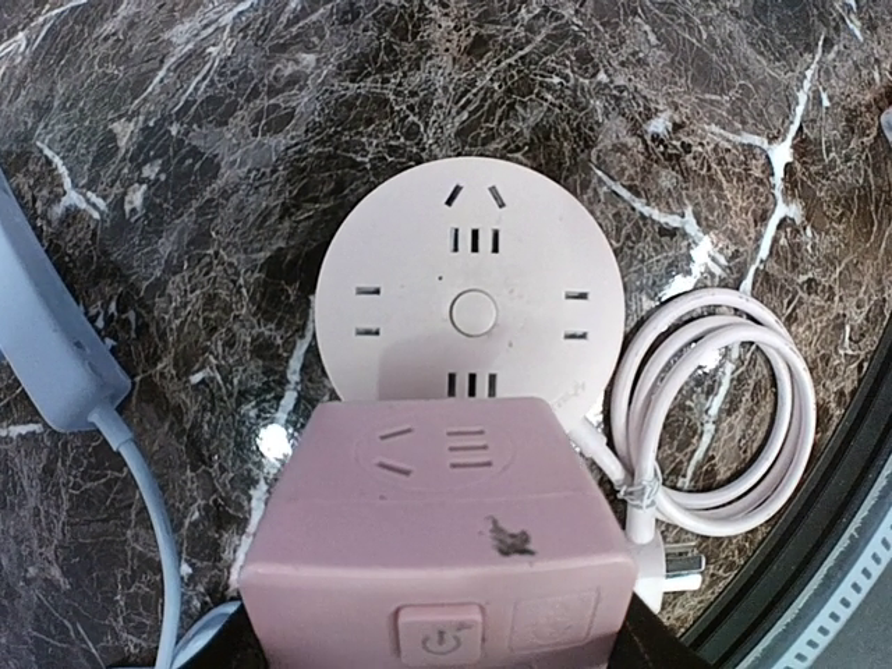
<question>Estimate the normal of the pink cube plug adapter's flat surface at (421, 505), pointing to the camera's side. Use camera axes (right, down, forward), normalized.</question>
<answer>x=-0.01, y=-0.96, z=-0.29</answer>
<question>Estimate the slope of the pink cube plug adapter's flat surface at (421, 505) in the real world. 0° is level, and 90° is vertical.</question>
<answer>77°</answer>
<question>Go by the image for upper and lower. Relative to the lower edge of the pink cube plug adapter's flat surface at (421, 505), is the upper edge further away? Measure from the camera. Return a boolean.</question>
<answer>True</answer>
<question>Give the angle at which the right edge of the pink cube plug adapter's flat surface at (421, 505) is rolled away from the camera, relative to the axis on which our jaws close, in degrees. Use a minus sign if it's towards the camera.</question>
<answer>0</answer>
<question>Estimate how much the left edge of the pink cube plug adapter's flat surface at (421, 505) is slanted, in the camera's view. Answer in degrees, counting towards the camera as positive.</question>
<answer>-3</answer>
